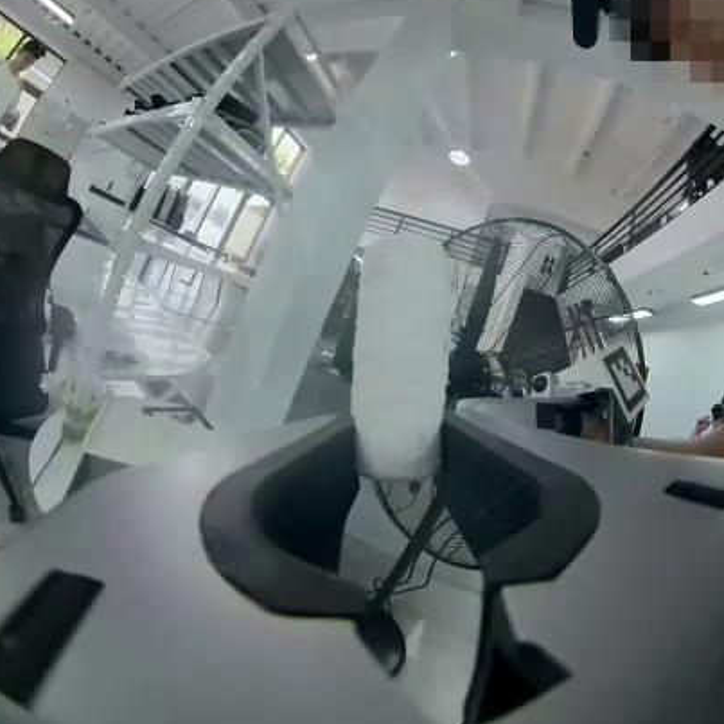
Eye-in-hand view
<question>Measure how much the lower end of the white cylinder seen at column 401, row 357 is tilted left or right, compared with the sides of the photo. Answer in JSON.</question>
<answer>{"direction": "left", "degrees": 2}</answer>
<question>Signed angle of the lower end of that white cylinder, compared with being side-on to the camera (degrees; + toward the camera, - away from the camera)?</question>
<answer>-6</answer>
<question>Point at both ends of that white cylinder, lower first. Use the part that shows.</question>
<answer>column 397, row 493 and column 404, row 232</answer>
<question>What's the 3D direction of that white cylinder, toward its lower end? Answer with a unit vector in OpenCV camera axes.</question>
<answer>x=-0.04, y=0.99, z=0.10</answer>
